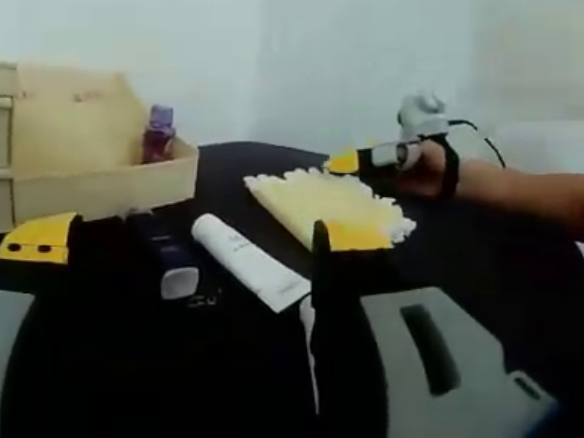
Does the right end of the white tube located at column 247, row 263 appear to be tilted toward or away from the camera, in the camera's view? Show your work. Ends: right column 300, row 303; left column 197, row 219
Axis, left to right (right, down, forward): [0.78, 0.52, -0.35]
Result: toward the camera
